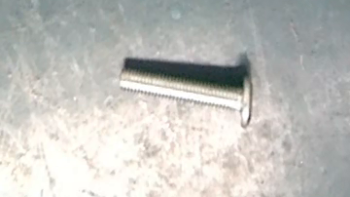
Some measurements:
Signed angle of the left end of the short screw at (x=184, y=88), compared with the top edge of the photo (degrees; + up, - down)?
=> 10
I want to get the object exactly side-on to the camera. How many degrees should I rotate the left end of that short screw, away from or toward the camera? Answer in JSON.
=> {"turn": "away", "degrees": 1}
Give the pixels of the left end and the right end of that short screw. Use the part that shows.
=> (x=119, y=76) and (x=252, y=100)
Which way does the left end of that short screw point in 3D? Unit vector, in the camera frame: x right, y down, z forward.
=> (-0.99, -0.14, -0.01)
